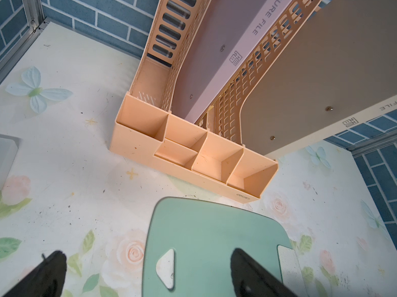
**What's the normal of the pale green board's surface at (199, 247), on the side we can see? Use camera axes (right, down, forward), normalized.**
(0.52, -0.46, -0.72)

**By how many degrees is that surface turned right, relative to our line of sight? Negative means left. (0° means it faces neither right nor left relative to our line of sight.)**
32

